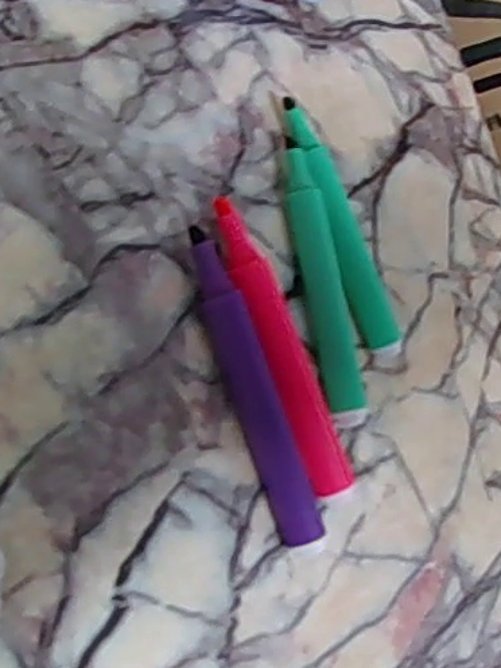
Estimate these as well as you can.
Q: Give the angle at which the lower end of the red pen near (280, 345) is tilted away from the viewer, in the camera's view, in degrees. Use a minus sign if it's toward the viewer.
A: 5
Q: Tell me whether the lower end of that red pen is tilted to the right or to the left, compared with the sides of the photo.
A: right
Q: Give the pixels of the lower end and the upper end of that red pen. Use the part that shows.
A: (339, 493) and (221, 196)
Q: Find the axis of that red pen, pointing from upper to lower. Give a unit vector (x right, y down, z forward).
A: [0.37, 0.93, 0.06]
